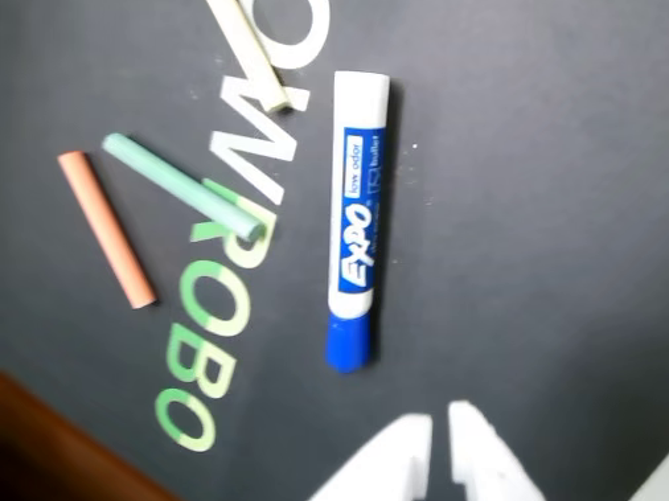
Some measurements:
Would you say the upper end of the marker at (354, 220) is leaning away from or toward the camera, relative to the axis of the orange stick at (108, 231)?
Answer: toward
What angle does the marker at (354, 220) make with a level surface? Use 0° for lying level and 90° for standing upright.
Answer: 1 deg
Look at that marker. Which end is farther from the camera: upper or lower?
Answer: lower
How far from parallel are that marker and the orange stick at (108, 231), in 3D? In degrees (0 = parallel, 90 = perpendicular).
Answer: 28 deg
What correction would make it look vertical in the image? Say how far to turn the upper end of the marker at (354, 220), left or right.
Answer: turn it 3 deg left
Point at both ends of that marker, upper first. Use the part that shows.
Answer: (361, 72) and (347, 372)
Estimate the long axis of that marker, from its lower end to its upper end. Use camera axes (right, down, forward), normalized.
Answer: (0.02, -0.91, -0.41)
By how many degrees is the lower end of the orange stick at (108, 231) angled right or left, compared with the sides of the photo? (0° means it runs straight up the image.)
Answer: 27 deg right
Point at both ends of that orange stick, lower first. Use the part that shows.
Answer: (146, 305) and (69, 152)
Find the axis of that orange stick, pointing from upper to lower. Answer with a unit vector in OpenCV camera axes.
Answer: (0.39, 0.91, 0.16)
